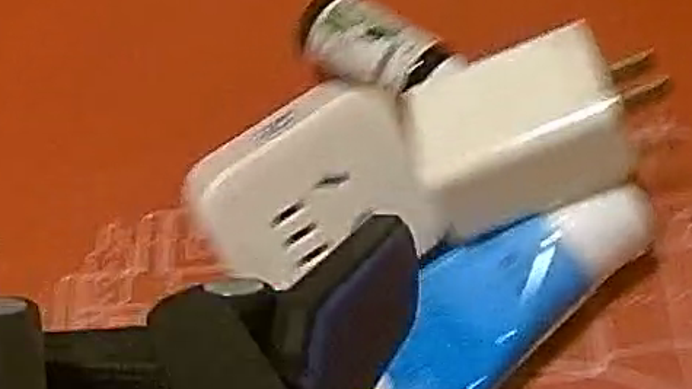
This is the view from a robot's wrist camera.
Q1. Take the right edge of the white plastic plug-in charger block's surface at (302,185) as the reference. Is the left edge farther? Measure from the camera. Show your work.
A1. Normal (right, down, forward): (0.26, 0.07, -0.96)
Result: No.

